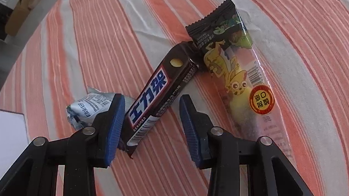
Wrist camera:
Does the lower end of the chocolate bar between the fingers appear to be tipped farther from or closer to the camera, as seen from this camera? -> Farther
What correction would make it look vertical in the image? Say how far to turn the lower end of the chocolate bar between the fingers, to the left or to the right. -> Turn it right by 36 degrees
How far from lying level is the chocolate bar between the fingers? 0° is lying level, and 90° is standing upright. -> 1 degree
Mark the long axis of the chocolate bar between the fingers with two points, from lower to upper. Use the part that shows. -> 118,147 and 193,42
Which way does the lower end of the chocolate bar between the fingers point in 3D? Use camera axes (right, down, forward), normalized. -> (-0.57, 0.80, 0.18)
